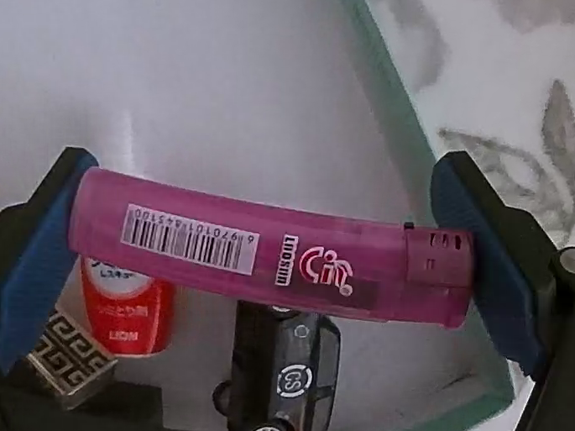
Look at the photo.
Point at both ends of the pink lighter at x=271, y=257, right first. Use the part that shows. x=476, y=283 and x=70, y=206
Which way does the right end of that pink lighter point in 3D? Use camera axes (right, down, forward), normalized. x=0.98, y=0.19, z=-0.03
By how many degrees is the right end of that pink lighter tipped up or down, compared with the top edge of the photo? 11° down.
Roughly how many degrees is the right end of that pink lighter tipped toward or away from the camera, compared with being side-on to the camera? 3° toward.
